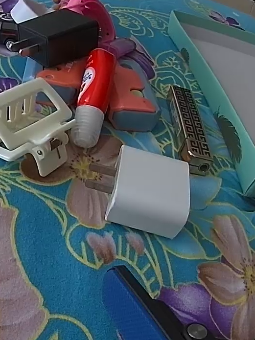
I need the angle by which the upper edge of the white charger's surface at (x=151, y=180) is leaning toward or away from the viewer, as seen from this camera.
37° away
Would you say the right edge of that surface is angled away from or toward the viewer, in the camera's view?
away
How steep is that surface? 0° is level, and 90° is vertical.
2°
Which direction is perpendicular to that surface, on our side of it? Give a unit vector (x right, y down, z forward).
[0.26, -0.59, -0.76]
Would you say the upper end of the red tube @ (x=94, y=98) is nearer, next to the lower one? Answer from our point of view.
no
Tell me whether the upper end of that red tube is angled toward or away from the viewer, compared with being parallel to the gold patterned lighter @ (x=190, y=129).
toward
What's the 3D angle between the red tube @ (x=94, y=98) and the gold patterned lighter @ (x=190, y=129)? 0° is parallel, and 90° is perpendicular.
24°
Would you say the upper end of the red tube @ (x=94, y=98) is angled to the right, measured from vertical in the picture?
yes
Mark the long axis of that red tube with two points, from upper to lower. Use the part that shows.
(x=103, y=49) and (x=82, y=147)
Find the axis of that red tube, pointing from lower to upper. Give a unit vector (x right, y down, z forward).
[0.20, -0.92, 0.34]
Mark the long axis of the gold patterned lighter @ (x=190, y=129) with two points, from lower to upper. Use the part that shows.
(x=201, y=175) and (x=175, y=84)
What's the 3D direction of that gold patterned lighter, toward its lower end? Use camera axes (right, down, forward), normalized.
[0.03, 0.77, -0.64]
